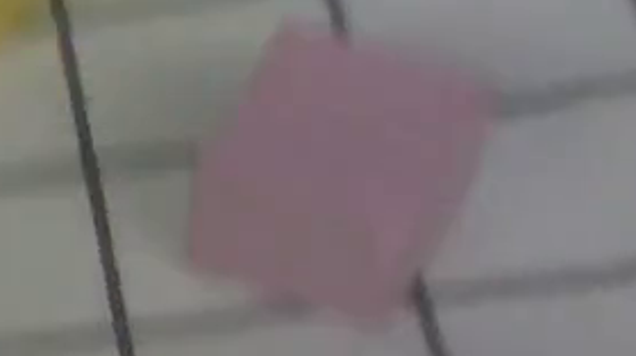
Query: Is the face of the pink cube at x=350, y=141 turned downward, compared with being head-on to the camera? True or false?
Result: False
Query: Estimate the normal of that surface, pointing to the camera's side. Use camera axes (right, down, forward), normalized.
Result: x=-0.02, y=-0.61, z=-0.80
